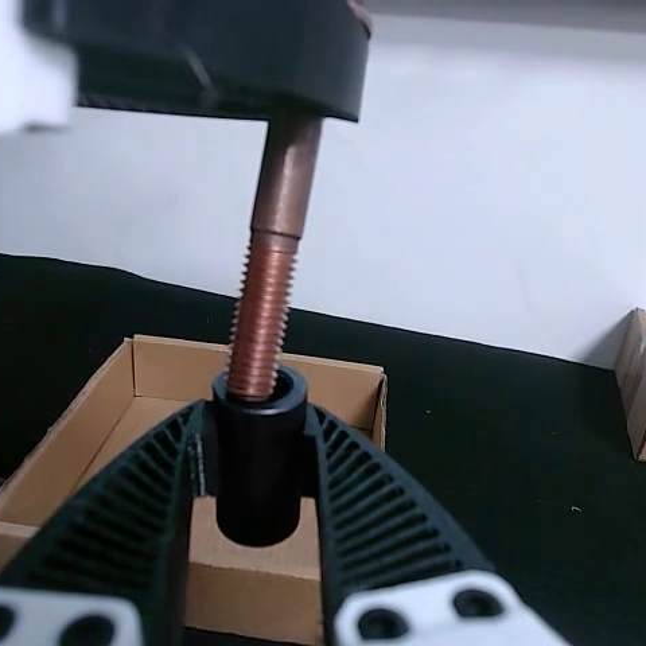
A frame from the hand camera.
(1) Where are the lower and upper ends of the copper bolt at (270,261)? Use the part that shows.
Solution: (247,400) and (295,113)
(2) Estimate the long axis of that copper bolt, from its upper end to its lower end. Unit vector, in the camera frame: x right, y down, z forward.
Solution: x=-0.18, y=0.97, z=0.17
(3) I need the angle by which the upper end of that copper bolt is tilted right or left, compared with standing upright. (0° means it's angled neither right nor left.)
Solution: right by 7°
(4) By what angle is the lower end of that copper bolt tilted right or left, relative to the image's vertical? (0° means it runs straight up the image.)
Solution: left by 9°
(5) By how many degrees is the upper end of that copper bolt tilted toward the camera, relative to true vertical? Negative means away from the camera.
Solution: -15
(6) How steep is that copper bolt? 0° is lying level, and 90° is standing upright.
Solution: 73°
